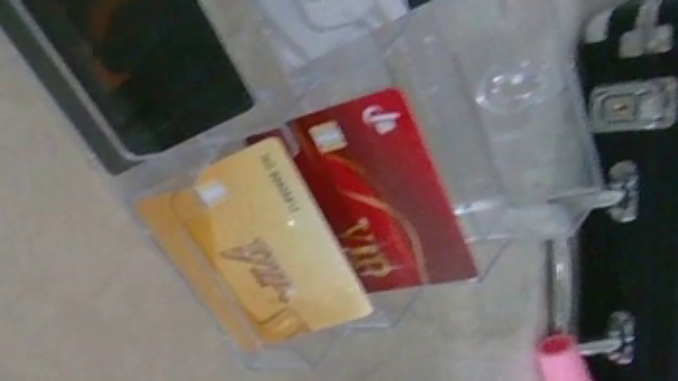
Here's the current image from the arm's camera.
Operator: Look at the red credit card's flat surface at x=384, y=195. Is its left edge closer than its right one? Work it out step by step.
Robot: Normal (right, down, forward): x=-0.16, y=0.65, z=-0.74
Result: no
